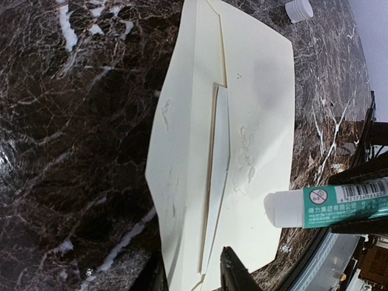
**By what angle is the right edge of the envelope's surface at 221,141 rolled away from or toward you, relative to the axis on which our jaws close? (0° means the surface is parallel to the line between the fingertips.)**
Away by 33 degrees

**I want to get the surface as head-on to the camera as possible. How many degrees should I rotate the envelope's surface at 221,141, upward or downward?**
Turn it up by 4 degrees

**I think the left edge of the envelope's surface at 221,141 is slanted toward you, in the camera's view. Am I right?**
Yep

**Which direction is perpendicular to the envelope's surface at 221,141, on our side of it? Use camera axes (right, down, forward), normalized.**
[0.55, 0.07, -0.83]

